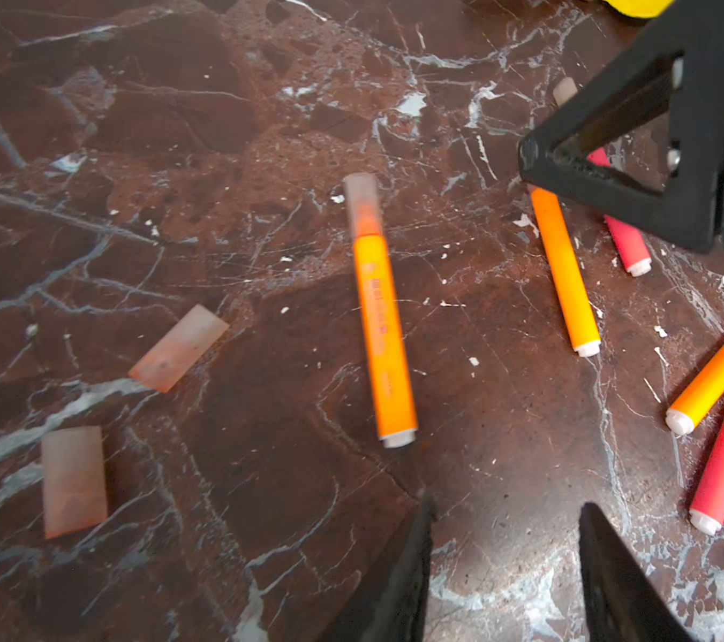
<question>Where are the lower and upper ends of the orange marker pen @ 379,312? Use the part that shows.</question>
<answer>401,446 and 357,173</answer>
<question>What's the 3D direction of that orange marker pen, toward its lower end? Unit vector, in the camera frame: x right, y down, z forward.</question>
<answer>[0.13, 0.92, -0.36]</answer>
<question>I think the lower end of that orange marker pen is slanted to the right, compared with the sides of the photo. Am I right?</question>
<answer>yes</answer>
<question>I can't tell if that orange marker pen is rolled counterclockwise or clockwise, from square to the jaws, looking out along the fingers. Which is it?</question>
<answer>CCW</answer>
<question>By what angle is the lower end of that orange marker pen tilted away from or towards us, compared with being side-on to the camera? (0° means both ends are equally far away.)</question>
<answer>towards by 25°</answer>
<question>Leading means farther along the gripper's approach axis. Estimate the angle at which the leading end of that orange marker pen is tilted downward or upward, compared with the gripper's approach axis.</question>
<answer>up by 46°</answer>
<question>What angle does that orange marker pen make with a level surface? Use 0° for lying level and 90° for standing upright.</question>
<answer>4°</answer>
